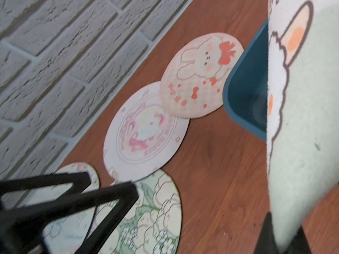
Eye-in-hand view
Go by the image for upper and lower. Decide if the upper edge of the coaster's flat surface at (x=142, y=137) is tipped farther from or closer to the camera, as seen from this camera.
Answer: farther from the camera
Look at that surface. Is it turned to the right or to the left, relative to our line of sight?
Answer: to the left
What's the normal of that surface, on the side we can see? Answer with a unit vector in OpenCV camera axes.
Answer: x=-0.64, y=-0.35, z=-0.68
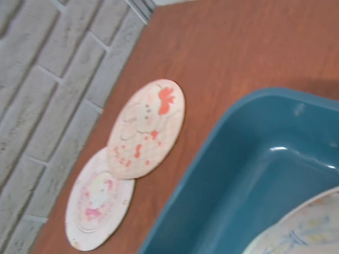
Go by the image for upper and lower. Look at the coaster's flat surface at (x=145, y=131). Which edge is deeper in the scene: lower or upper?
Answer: the upper edge
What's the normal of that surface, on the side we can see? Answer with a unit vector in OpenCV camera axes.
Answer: x=-0.67, y=-0.49, z=-0.55
